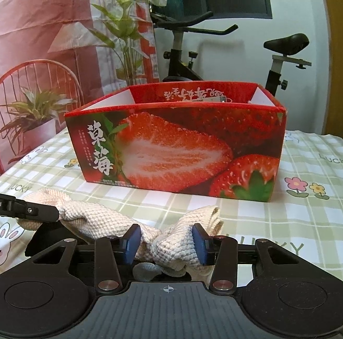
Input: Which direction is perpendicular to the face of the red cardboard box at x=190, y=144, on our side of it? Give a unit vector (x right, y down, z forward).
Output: [-0.29, 0.53, -0.80]
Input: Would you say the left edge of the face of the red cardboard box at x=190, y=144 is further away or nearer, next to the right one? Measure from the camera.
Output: Further away.
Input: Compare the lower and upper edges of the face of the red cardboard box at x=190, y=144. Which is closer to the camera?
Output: Upper.
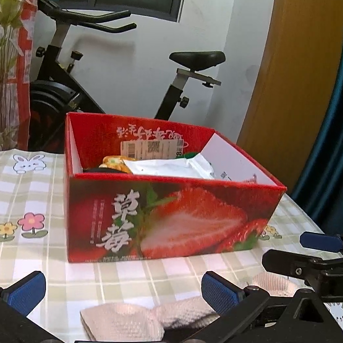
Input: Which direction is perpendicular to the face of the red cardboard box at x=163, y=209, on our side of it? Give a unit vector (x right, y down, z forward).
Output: [0.35, 0.49, -0.80]
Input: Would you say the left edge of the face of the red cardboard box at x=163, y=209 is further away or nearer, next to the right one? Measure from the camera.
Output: Nearer.
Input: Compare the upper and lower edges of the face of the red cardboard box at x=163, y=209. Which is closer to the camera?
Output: Upper.
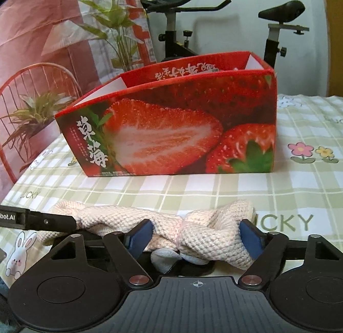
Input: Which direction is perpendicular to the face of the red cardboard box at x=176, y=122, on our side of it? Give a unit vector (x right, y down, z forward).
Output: [-0.26, 0.64, -0.72]
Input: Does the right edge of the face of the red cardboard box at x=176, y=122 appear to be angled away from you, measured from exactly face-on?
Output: Nope.
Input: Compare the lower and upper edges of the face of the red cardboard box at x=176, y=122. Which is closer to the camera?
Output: Upper.
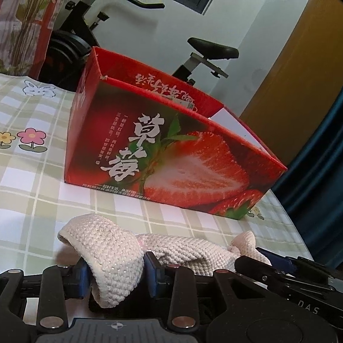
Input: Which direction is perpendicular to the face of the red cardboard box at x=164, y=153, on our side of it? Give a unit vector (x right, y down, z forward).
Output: [0.28, 0.63, -0.73]
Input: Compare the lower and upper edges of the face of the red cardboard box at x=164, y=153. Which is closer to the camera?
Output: Upper.
